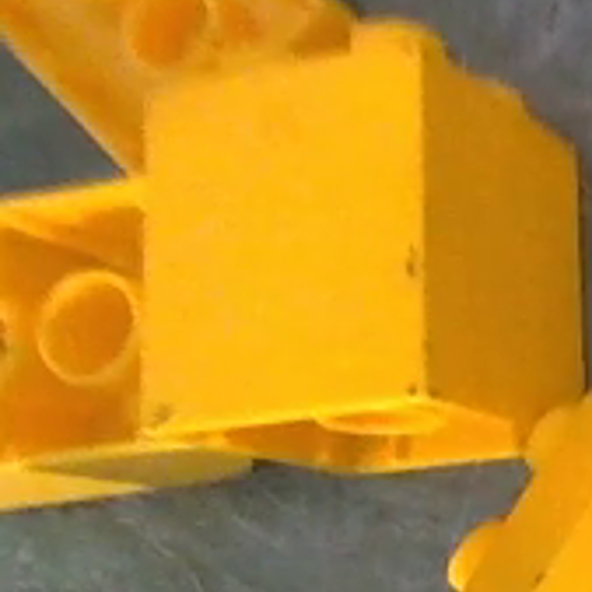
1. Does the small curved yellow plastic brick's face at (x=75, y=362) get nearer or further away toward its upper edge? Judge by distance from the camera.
further away
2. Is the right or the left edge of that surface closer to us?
right
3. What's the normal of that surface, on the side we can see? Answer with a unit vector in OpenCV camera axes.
[-0.59, -0.28, -0.76]
